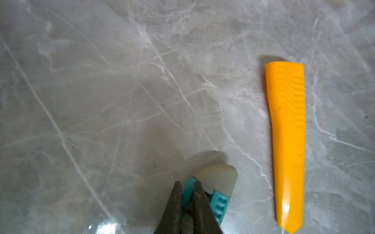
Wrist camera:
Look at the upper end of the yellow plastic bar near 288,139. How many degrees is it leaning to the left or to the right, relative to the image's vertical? Left by 2 degrees
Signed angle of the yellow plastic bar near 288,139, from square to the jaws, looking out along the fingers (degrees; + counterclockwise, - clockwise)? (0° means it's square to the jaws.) 0
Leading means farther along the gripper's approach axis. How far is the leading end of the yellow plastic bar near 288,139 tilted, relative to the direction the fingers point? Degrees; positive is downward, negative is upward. -61
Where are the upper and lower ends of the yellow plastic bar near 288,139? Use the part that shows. 285,59 and 290,233
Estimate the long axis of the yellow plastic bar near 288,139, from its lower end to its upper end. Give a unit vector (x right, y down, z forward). x=0.00, y=-1.00, z=0.03
